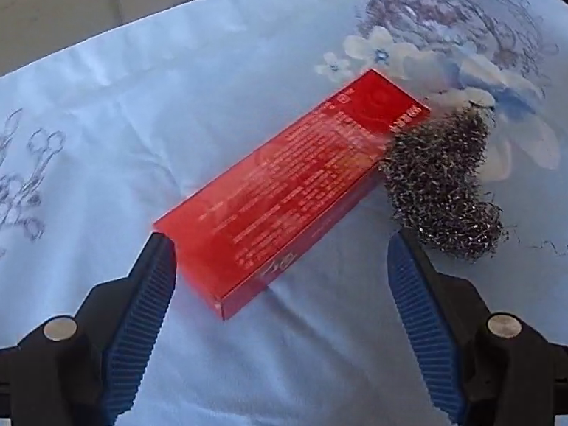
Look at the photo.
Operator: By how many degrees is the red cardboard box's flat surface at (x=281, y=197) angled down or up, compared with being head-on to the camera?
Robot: 30° up.
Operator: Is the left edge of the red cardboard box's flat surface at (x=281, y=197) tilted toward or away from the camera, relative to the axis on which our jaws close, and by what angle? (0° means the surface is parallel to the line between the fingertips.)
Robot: 5° toward the camera.
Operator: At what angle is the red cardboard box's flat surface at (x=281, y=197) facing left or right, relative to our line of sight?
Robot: 6° right.
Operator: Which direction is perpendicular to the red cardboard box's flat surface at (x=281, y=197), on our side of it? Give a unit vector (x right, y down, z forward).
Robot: x=0.10, y=-0.47, z=-0.88
